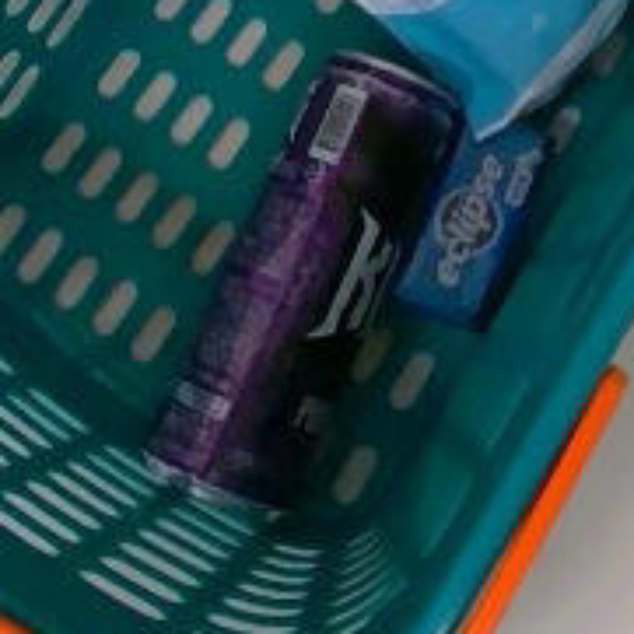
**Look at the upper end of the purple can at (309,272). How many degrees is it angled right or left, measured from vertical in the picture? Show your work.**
Ends: upper (403,71); lower (205,495)
Result: 25 degrees right

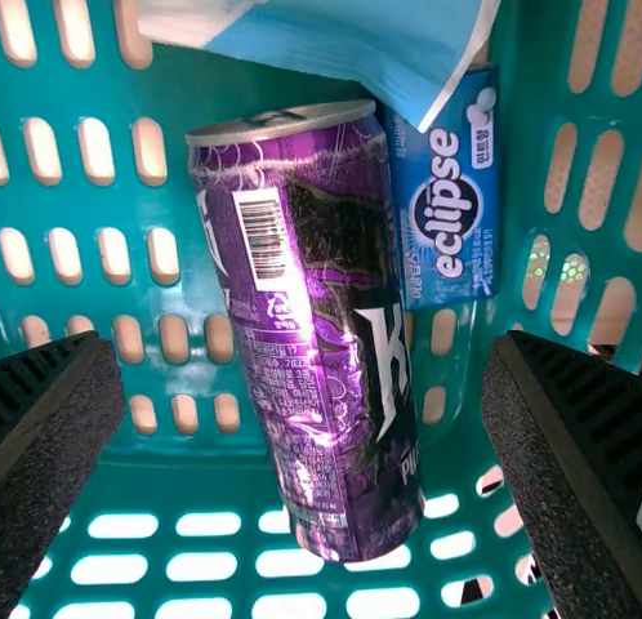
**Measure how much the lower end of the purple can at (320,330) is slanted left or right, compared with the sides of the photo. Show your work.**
Ends: lower (365,560); upper (278,110)
Result: 11 degrees right

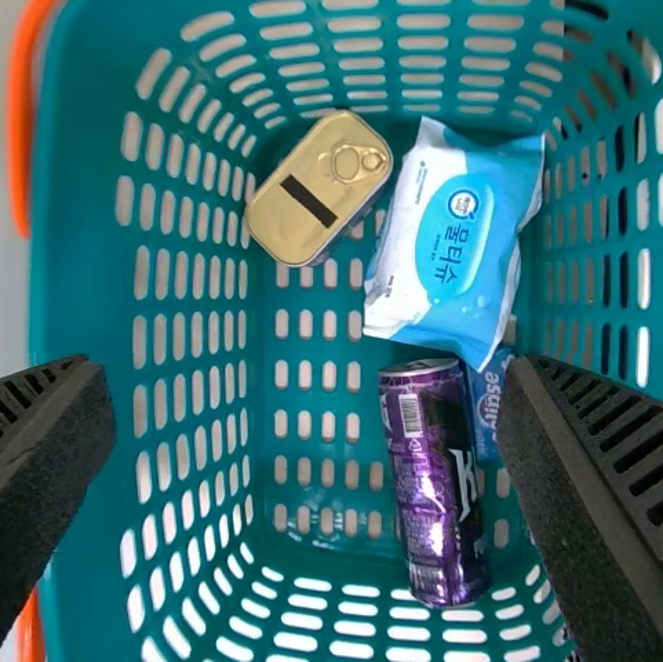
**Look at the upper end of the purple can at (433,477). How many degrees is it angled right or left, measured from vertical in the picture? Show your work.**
Ends: upper (418,361); lower (449,606)
Result: 7 degrees left

